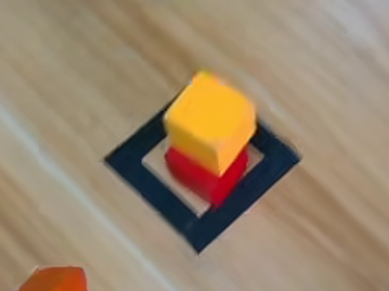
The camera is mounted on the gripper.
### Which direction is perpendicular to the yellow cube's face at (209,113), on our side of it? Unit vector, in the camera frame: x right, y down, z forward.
x=-0.14, y=-0.50, z=-0.85

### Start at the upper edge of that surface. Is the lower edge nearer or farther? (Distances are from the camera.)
nearer

